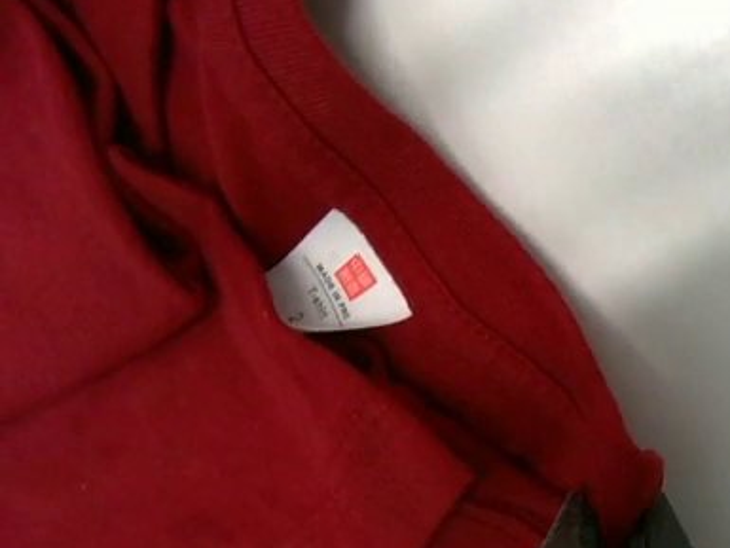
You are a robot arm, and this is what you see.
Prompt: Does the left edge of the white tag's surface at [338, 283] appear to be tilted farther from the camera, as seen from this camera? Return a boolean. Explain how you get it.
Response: Normal (right, down, forward): (-0.49, 0.23, -0.84)
Result: true

